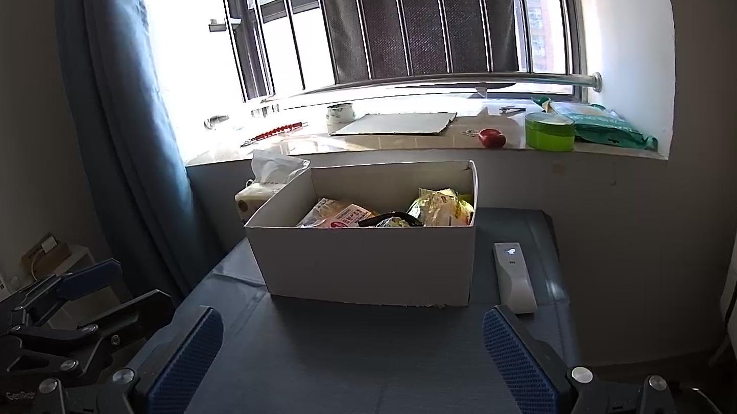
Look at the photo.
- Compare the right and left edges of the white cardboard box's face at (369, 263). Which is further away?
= left
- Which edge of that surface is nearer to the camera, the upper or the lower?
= upper
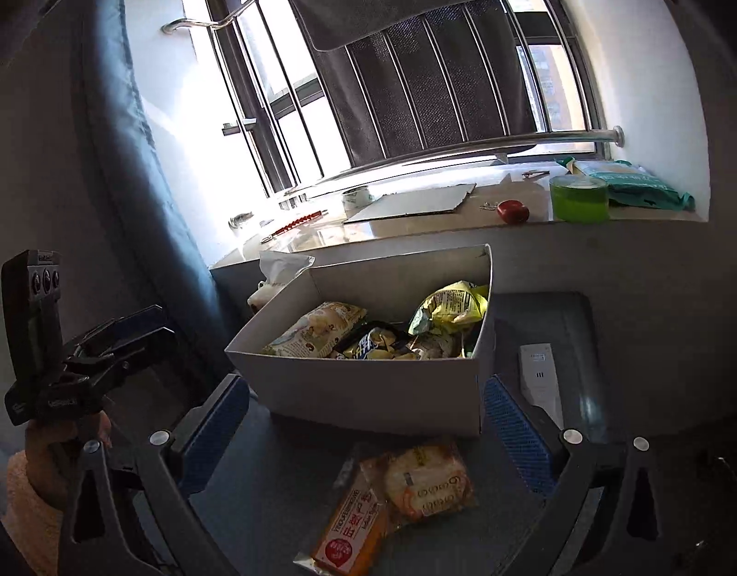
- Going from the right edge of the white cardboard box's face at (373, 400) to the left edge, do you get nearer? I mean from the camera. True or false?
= false
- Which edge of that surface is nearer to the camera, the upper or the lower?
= upper
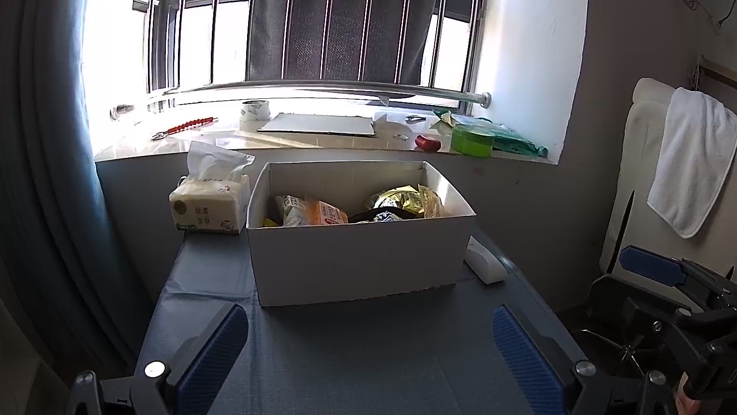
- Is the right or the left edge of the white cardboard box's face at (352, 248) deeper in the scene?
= right
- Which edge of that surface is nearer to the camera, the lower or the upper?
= upper
